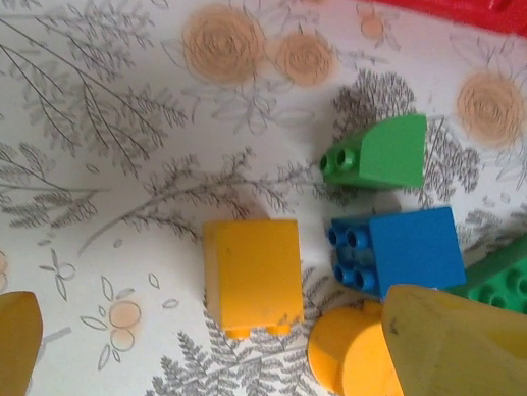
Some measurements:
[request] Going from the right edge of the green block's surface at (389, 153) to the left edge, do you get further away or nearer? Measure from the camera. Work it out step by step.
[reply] Normal (right, down, forward): [0.29, -0.03, -0.96]
Result: Nearer.
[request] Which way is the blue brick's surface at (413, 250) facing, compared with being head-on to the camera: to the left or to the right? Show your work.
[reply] Normal (right, down, forward): [0.29, -0.07, -0.95]
Result: Right.
